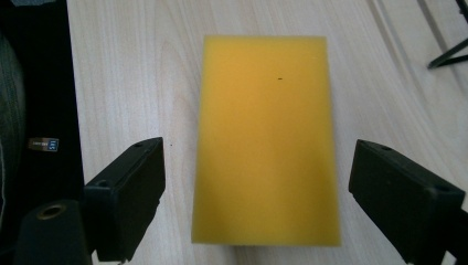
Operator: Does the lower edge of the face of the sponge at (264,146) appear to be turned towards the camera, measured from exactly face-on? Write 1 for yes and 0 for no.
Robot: 1
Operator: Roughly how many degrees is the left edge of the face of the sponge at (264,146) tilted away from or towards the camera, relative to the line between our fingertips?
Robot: away from the camera by 2°
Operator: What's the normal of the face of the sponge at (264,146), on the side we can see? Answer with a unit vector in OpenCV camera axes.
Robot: [-0.02, -0.23, -0.97]
